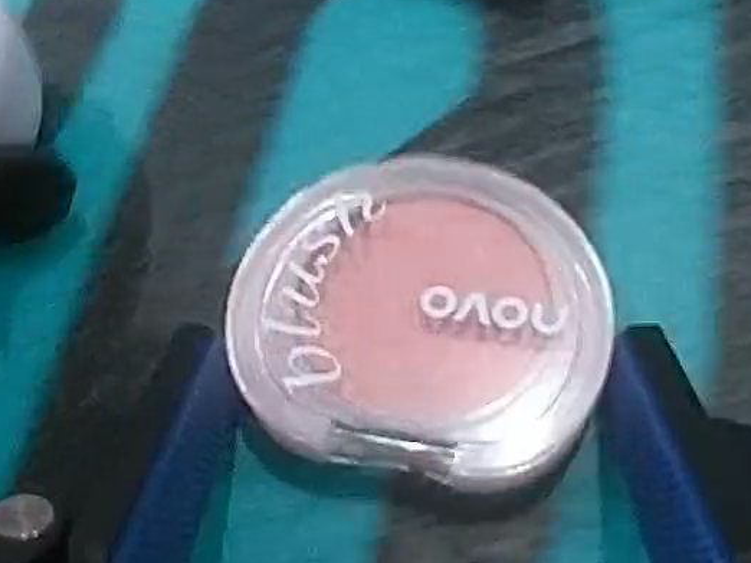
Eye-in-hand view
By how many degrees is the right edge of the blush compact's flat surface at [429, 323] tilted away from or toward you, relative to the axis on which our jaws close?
toward by 5°
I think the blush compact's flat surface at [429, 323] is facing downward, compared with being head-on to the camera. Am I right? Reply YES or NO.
NO
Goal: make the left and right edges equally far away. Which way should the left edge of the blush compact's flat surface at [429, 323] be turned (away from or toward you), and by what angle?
turn it toward me by 4°
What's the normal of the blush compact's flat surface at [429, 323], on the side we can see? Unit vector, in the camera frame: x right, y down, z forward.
[-0.12, -0.39, -0.91]
